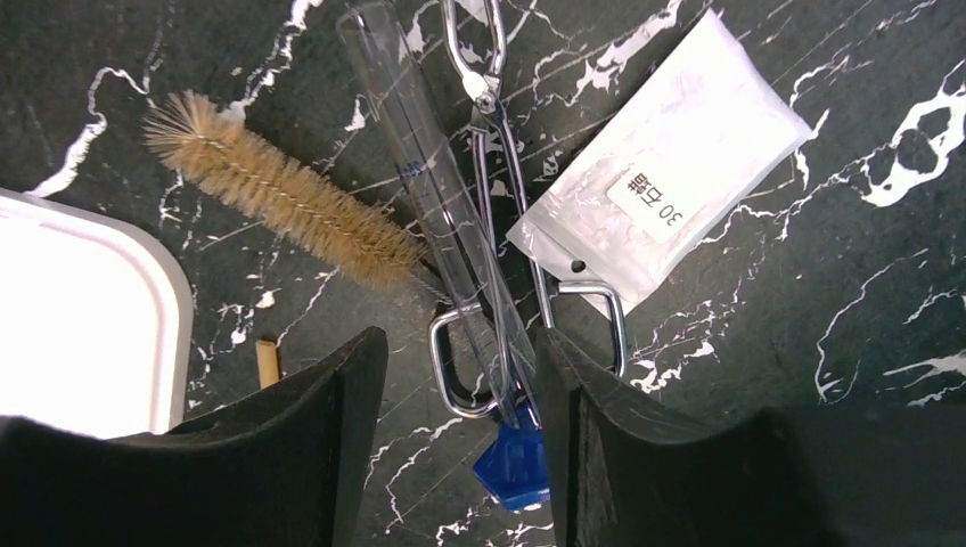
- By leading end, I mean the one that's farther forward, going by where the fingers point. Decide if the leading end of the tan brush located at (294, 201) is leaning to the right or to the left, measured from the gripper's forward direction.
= To the left
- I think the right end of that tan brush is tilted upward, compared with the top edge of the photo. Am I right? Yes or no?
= No
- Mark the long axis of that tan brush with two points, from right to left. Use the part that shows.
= (411, 276) and (150, 110)
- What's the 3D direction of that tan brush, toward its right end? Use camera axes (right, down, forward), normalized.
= [0.81, 0.54, 0.23]
